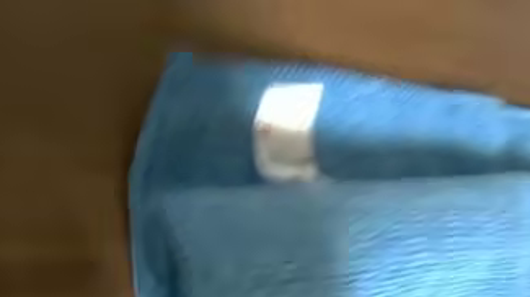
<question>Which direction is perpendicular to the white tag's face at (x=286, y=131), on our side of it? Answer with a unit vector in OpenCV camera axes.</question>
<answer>x=0.52, y=-0.09, z=-0.85</answer>
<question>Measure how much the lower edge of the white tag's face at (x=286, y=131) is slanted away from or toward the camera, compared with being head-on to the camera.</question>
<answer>8 degrees toward.</answer>
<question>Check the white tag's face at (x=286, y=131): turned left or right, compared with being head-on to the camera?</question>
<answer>Right.</answer>
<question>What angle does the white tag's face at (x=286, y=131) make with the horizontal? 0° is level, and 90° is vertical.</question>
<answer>2 degrees.</answer>
